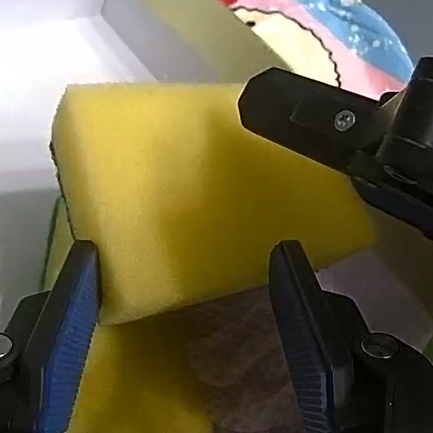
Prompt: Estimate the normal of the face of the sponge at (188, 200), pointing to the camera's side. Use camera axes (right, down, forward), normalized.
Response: x=0.43, y=-0.23, z=-0.88

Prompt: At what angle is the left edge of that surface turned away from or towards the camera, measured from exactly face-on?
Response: Towards the camera by 23°.

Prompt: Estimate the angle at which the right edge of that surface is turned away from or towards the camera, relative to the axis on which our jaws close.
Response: Away from the camera by 21°.

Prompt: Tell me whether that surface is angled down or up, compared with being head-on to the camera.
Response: Up.

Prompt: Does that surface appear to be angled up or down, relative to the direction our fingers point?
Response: Up.

